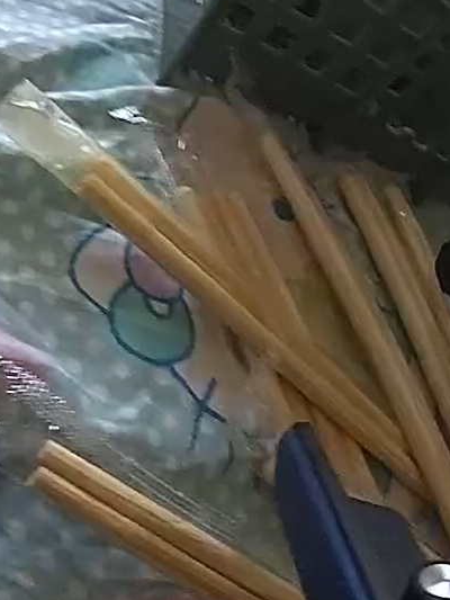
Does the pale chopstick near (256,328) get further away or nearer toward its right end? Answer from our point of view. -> further away
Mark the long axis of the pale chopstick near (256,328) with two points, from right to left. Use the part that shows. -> (429,477) and (79,181)
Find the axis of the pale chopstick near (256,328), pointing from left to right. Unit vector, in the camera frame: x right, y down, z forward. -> x=0.73, y=0.61, z=0.32
